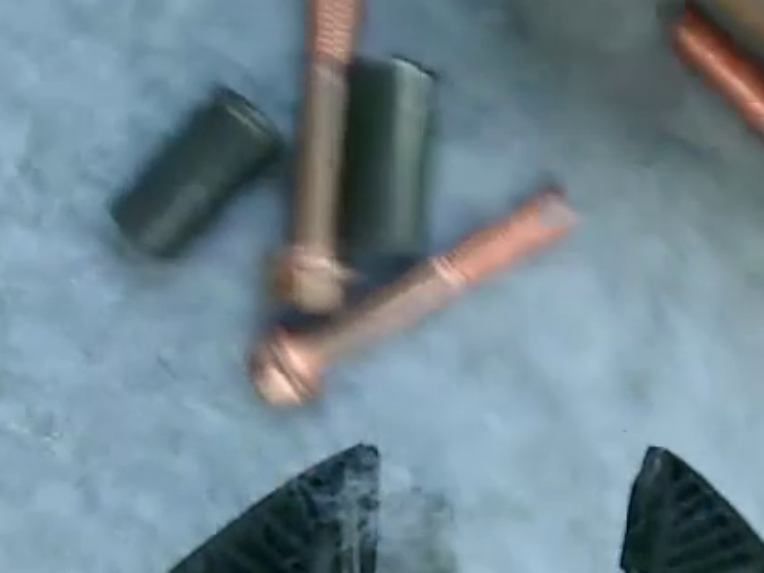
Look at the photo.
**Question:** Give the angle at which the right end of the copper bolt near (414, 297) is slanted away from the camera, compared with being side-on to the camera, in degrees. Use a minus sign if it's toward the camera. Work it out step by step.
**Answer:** Ends: right (570, 205); left (256, 389)
Axis, left to right (right, down, forward): [0.85, -0.51, -0.13]
Result: -6

